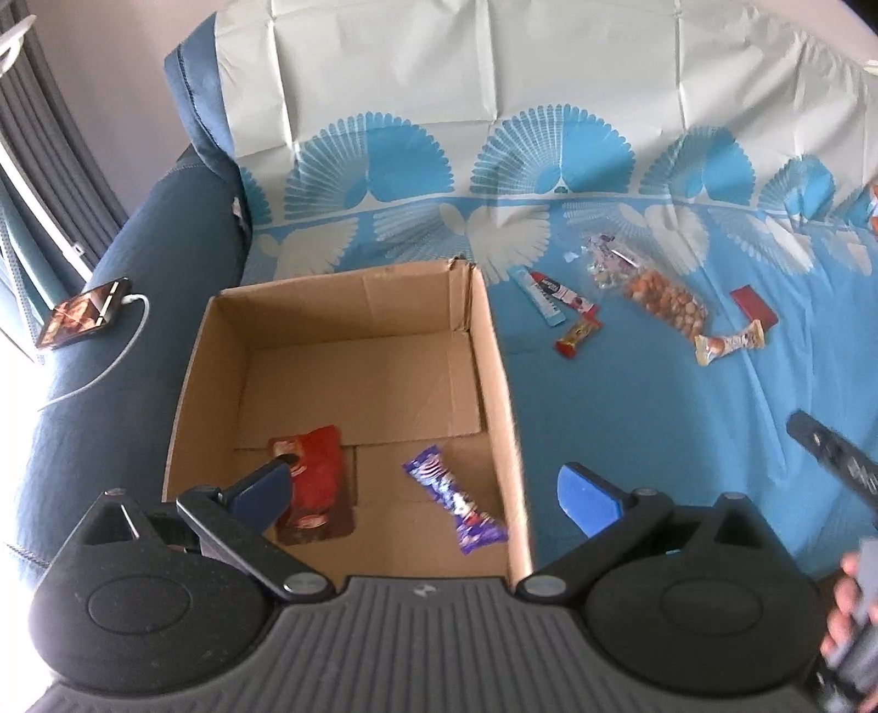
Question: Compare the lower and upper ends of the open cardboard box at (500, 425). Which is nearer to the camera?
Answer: Lower

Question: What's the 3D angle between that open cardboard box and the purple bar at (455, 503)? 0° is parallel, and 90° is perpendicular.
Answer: 31 deg

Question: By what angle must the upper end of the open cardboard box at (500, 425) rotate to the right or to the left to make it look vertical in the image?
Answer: Turn it 10 deg right

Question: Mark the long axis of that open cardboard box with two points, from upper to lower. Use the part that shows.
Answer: (469, 268) and (524, 583)

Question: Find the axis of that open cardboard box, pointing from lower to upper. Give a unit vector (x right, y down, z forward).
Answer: [-0.09, -0.80, 0.59]

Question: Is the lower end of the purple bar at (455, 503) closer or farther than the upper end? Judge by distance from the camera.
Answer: Closer

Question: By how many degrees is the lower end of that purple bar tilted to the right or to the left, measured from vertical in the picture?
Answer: 38 deg right

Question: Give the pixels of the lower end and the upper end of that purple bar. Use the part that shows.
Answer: (493, 552) and (417, 453)

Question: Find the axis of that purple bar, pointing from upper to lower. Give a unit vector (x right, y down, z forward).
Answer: [0.52, 0.51, -0.69]

